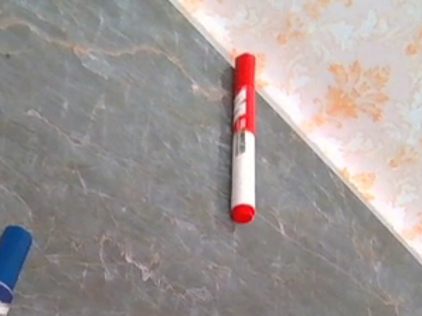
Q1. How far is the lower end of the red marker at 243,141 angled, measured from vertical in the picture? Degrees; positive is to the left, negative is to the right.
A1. 1

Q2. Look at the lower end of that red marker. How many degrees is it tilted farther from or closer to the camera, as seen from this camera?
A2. Closer by 45 degrees.

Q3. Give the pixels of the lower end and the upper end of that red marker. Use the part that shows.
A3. 241,221 and 245,53

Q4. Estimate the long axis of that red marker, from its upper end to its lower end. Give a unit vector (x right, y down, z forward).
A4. (-0.02, 0.74, -0.68)

